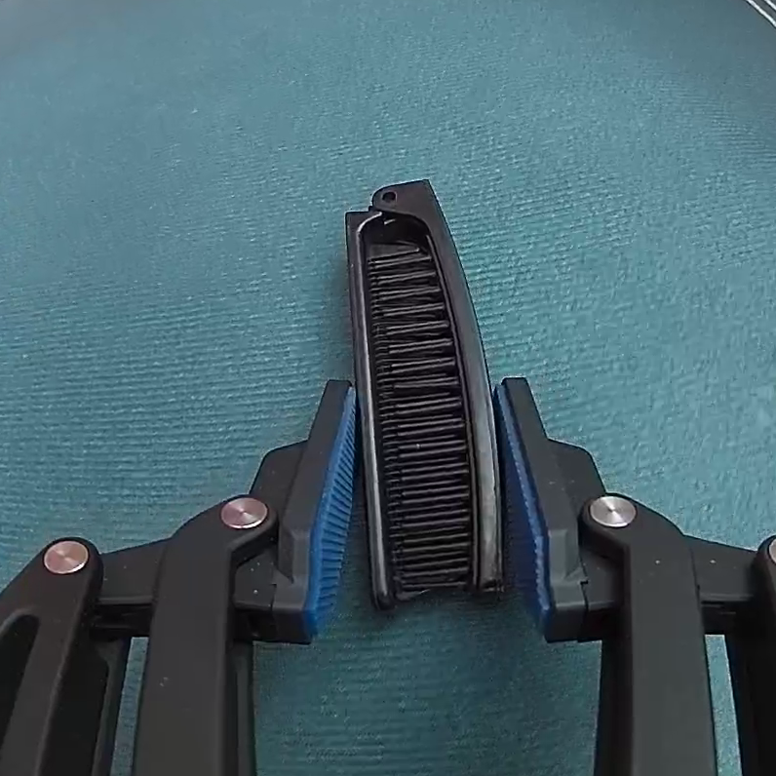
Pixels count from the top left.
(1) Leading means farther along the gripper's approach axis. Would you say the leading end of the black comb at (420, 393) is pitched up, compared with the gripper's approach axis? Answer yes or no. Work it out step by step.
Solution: Ends: upper (391, 184); lower (450, 601)
Axis, lower to upper (right, down, forward): [-0.09, -0.88, 0.46]
Fingers: [0.05, -0.48, 0.88]
Result: Yes.
